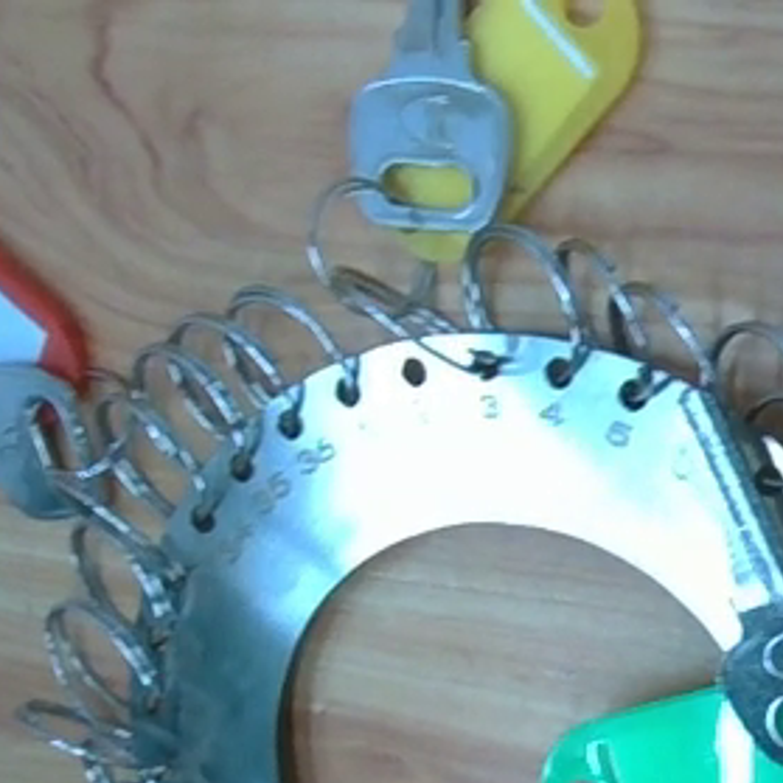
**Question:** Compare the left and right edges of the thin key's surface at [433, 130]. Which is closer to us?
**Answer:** Right

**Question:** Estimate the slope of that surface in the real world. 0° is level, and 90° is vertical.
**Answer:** 3°

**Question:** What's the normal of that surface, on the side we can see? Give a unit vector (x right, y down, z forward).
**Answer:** x=-0.60, y=0.04, z=-0.80

